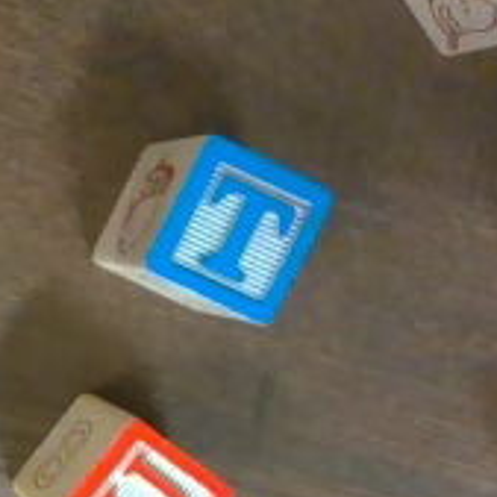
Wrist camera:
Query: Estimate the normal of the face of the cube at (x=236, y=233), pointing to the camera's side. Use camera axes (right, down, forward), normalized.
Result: (0.46, 0.06, -0.88)
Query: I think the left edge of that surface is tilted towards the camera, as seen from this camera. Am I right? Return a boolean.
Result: True
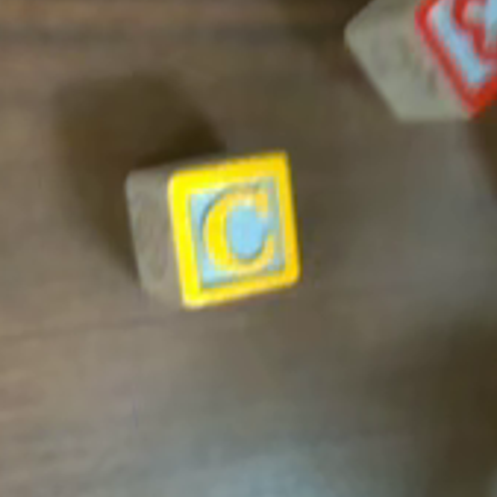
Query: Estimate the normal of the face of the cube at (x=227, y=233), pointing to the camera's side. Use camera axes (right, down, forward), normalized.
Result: (0.41, 0.08, -0.91)
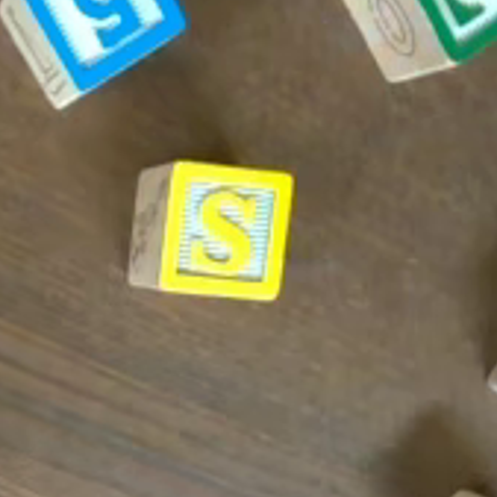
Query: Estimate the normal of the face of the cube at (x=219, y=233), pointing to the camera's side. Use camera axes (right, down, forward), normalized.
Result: (0.35, 0.04, -0.94)
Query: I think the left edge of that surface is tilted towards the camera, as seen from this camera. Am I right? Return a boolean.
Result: True
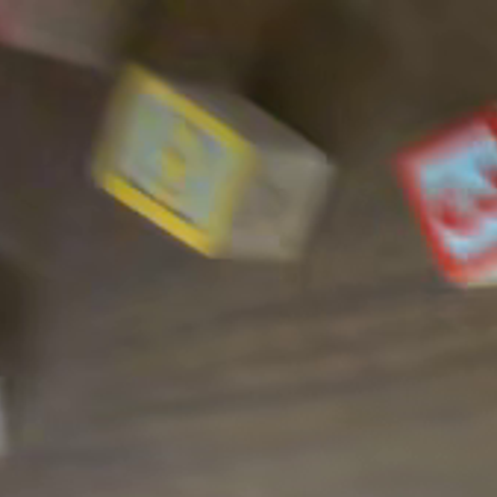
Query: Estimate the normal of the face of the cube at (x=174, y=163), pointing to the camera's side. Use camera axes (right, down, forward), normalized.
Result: (-0.63, 0.01, -0.78)
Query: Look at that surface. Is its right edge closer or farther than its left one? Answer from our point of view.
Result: Closer.
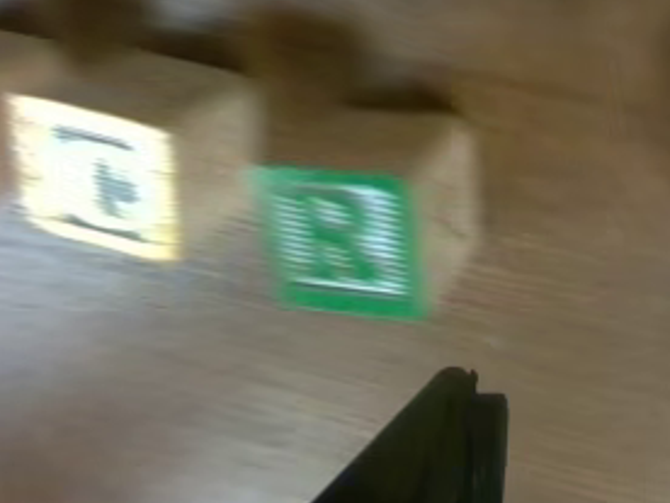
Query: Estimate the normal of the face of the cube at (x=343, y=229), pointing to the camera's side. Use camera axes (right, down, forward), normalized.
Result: (-0.45, 0.49, -0.75)
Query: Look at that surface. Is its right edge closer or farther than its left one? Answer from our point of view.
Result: Closer.
